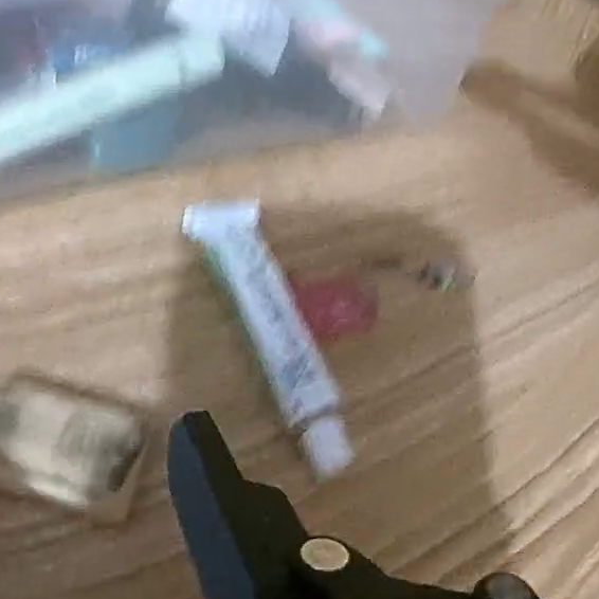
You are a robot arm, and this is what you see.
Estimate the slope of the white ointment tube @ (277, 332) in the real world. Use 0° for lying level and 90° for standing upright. 2°
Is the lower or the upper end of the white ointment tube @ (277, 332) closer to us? Lower
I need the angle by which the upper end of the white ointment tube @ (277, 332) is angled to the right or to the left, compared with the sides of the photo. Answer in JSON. {"direction": "left", "degrees": 25}
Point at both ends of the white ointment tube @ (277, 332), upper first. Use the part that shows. (208, 196) and (338, 471)
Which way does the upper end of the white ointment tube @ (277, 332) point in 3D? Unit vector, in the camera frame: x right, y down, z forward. x=-0.42, y=-0.77, z=0.48
